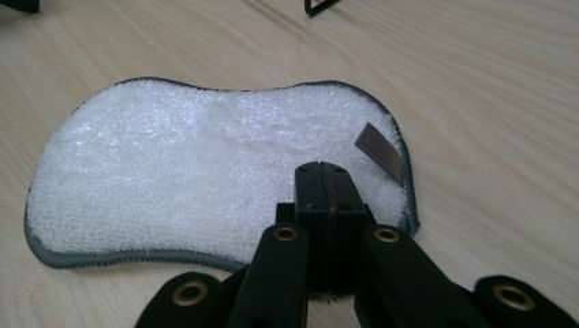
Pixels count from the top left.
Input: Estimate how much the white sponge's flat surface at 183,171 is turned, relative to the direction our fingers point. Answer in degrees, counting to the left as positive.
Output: 3
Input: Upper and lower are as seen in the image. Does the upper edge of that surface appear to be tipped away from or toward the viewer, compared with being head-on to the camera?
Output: Away from the viewer
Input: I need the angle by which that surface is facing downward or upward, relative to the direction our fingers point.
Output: Upward by 44°
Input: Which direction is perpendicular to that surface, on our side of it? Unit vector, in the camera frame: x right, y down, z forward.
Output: (-0.03, -0.44, -0.90)
